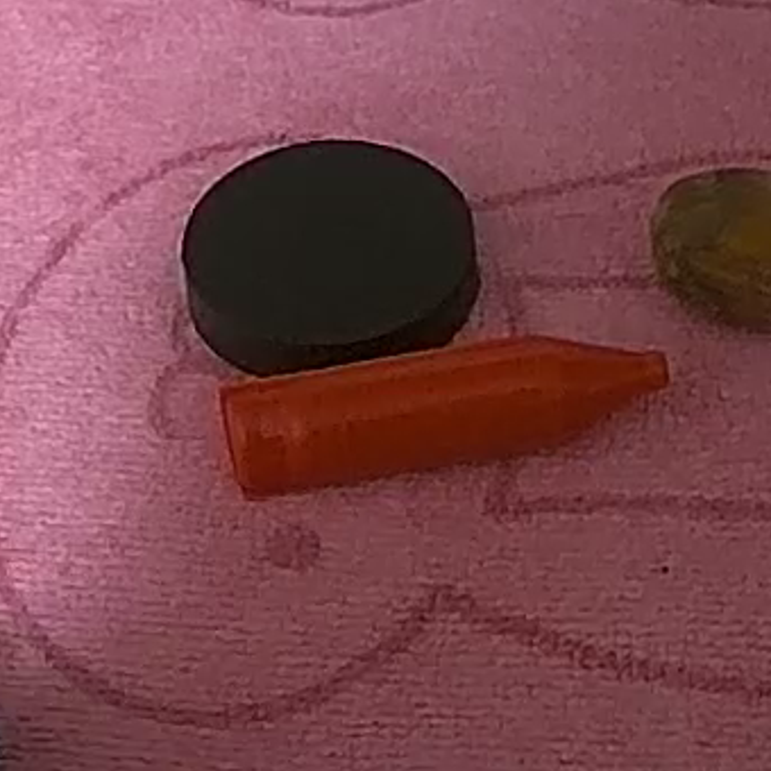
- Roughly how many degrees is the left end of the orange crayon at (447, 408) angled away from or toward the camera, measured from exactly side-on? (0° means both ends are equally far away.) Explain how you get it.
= Ends: left (226, 449); right (668, 367)
Axis, right to left (right, down, forward): x=-0.98, y=0.18, z=-0.09
Result: toward the camera by 7°
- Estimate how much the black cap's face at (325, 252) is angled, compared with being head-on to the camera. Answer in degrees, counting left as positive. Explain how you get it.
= Normal (right, down, forward): x=-0.07, y=-0.66, z=-0.75
Result: 7
